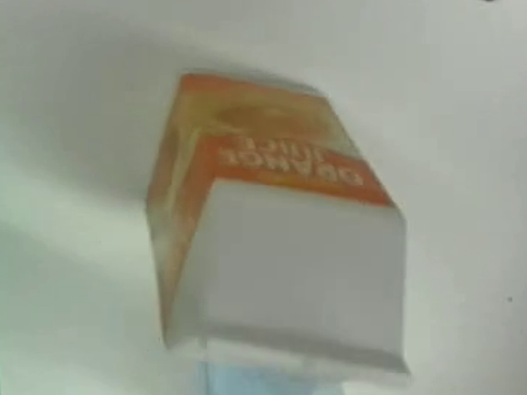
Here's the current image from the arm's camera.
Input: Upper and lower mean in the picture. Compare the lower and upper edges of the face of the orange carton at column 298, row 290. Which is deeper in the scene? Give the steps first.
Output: Normal (right, down, forward): (0.27, -0.46, -0.85)
Result: the upper edge
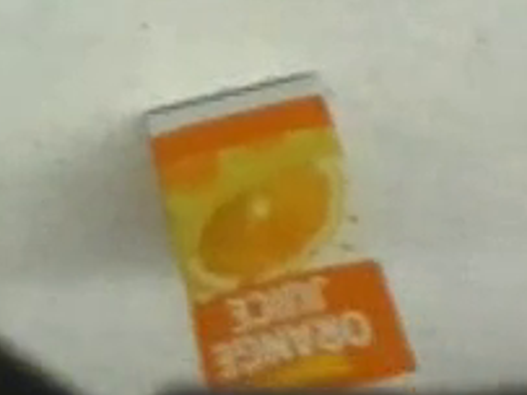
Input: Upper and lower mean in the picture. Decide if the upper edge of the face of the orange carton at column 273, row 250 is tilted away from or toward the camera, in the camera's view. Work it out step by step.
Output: Normal (right, down, forward): (-0.15, -0.58, -0.80)
Result: away from the camera
